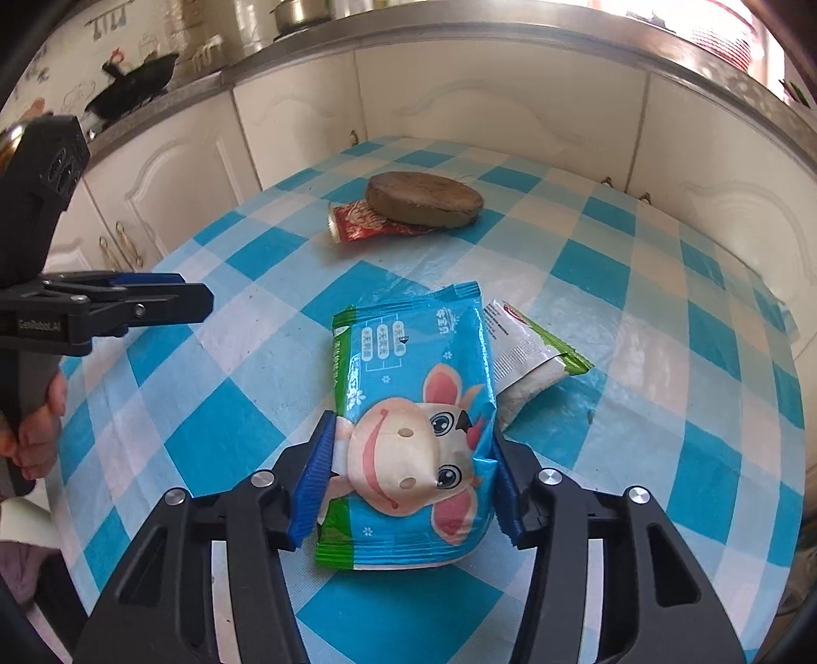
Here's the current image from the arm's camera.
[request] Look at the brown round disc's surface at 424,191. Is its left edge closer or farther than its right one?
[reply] Closer
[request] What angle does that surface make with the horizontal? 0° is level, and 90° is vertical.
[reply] 16°
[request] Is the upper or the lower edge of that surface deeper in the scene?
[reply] Upper
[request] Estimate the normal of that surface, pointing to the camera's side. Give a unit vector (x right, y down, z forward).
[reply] x=0.21, y=-0.58, z=-0.79
